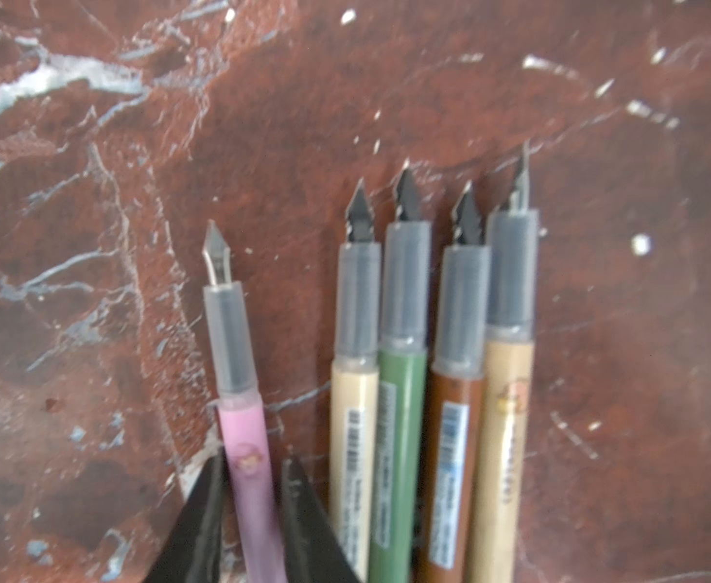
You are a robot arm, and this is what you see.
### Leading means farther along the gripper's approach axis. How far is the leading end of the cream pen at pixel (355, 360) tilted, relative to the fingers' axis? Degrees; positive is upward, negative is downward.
67

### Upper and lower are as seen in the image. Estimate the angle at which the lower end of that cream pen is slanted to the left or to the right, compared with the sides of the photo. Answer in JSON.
{"direction": "left", "degrees": 2}

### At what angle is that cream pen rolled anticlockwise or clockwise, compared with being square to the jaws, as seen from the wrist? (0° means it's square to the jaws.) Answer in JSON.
{"direction": "clockwise", "degrees": 2}

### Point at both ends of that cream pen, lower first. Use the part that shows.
(345, 576) and (363, 180)

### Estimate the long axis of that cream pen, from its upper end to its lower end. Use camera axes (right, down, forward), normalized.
(-0.04, 1.00, 0.05)

